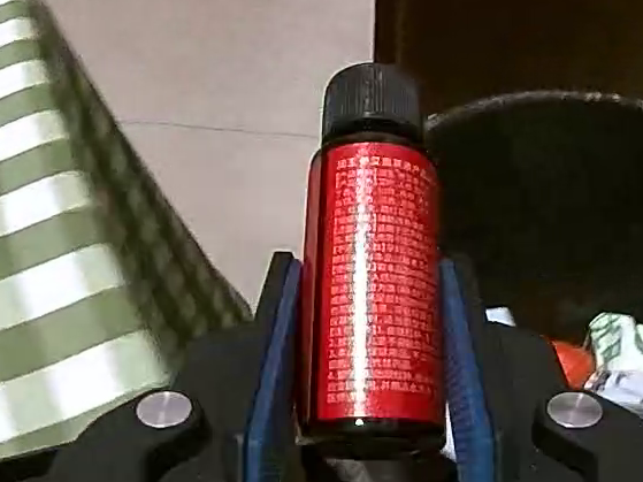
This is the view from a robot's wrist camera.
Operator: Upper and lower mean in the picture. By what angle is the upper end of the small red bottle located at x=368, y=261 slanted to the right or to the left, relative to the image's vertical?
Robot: 0°
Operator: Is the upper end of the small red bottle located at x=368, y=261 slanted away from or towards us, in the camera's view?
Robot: away
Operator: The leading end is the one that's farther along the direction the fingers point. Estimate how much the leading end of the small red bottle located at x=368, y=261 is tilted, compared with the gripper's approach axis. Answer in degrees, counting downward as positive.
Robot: -36
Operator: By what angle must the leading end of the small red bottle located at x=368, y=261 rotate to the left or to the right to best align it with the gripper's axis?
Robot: 0°
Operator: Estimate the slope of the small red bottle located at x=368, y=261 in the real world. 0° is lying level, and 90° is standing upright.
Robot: 8°
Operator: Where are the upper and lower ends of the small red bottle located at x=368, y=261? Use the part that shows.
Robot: x=369, y=62 and x=367, y=459
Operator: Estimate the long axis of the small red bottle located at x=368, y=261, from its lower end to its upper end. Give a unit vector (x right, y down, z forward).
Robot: x=0.04, y=-0.88, z=0.47
